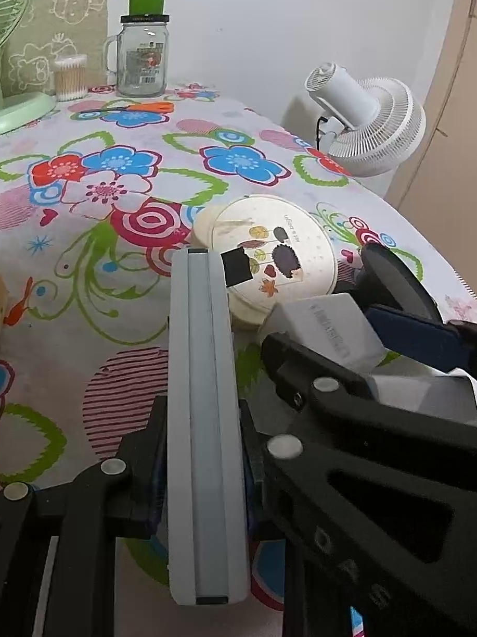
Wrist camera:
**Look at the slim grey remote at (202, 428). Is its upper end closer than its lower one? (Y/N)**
N

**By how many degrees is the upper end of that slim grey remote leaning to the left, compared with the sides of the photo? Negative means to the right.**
2

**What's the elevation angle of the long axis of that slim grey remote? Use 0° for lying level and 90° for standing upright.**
0 degrees

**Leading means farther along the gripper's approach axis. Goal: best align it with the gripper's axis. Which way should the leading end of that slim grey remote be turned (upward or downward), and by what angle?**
Turn it down by 39 degrees

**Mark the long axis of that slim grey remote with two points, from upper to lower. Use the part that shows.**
(195, 247) and (208, 605)

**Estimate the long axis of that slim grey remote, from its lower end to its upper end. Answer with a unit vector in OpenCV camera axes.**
(-0.10, -0.80, 0.59)

